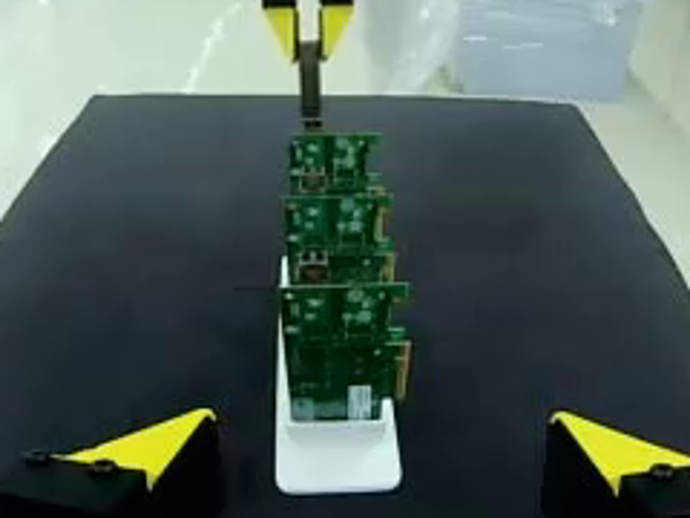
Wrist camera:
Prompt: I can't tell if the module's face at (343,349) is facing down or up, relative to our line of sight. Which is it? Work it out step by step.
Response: Normal (right, down, forward): x=0.06, y=0.62, z=-0.78
Result: down

